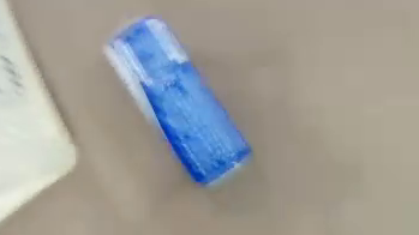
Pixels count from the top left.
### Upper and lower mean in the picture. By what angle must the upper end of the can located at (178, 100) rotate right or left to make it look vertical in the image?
turn it right by 34°

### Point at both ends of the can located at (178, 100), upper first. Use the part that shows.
(129, 24) and (230, 174)

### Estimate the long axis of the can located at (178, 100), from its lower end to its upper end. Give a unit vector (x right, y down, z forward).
[-0.56, -0.83, 0.02]

